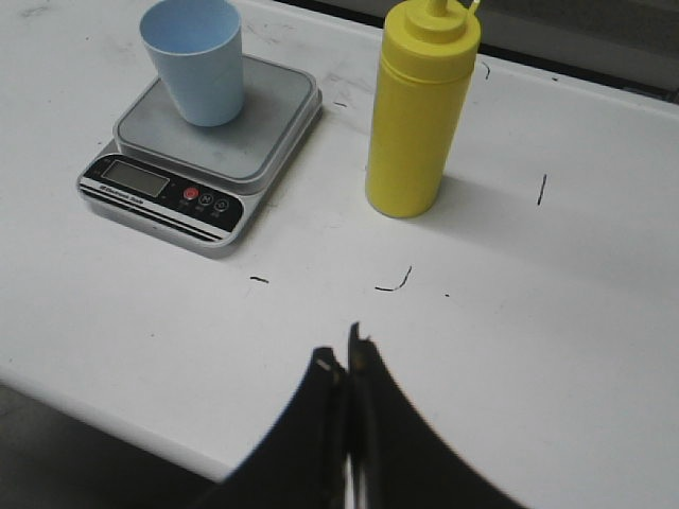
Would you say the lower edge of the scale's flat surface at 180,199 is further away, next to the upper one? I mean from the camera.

nope

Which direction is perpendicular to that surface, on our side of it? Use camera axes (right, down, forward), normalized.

(-0.02, -0.43, -0.90)

